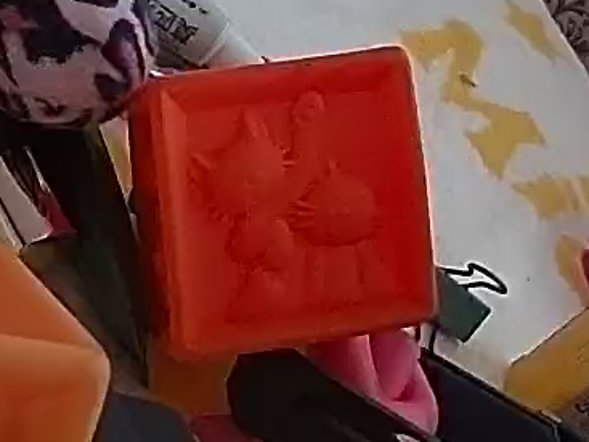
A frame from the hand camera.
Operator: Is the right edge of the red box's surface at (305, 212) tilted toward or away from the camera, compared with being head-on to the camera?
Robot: Away
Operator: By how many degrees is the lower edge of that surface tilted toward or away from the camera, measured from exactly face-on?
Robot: 2 degrees toward
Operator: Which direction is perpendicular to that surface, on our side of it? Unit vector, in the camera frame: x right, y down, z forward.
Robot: x=0.27, y=-0.03, z=-0.96
